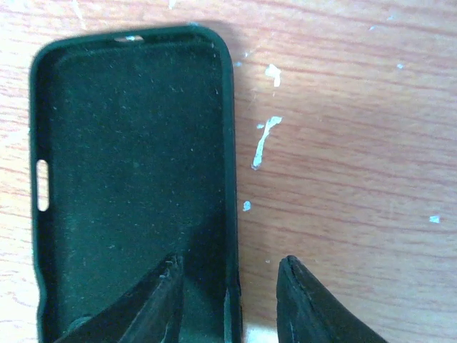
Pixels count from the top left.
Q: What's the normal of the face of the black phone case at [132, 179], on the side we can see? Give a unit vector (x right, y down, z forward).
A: (-0.14, 0.02, -0.99)
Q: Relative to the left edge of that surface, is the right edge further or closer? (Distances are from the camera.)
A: closer
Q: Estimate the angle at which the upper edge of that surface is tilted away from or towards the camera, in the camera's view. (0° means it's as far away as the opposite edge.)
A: towards by 3°
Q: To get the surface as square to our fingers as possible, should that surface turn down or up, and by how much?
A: turn it down by 27°
